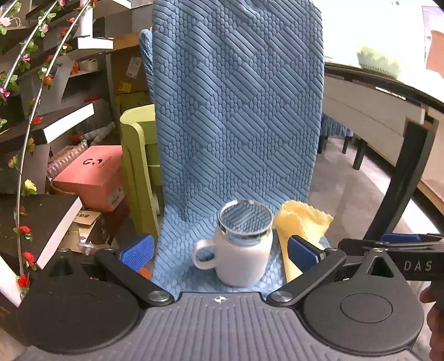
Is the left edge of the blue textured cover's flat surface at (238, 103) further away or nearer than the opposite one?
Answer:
Nearer.
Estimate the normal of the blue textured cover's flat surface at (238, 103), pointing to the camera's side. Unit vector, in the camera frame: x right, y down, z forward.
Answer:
x=0.07, y=0.41, z=-0.91
